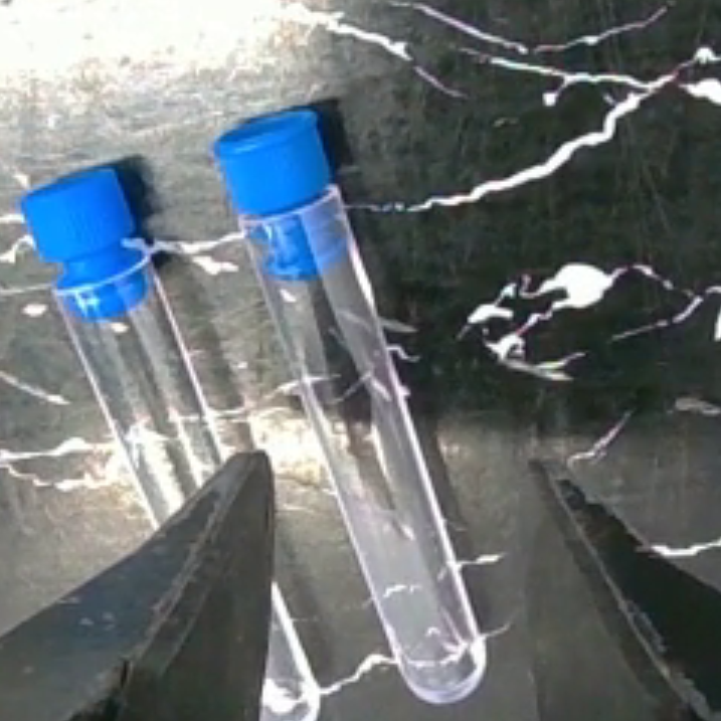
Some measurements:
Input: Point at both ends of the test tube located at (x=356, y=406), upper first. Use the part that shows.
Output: (x=263, y=117) and (x=451, y=702)
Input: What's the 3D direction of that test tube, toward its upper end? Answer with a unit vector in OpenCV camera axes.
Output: (-0.26, -0.85, -0.46)
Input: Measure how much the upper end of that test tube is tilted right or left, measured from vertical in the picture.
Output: 18 degrees left
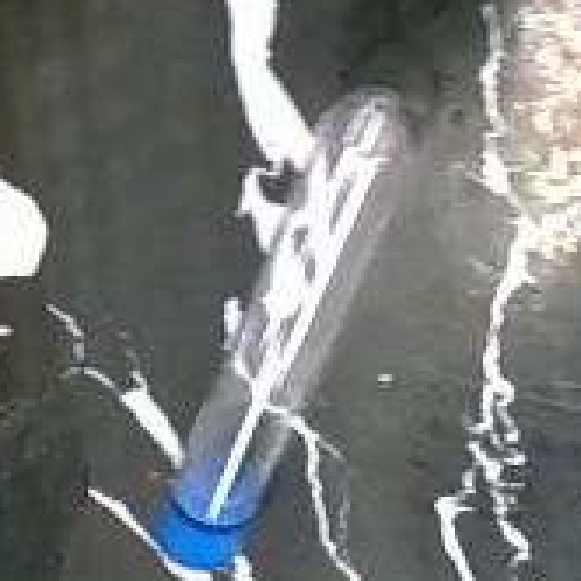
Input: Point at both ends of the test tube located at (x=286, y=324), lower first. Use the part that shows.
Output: (x=184, y=565) and (x=385, y=92)
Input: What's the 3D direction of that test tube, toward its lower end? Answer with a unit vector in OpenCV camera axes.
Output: (-0.31, 0.74, 0.60)
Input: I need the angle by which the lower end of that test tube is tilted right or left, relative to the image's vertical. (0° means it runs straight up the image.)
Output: 23 degrees left
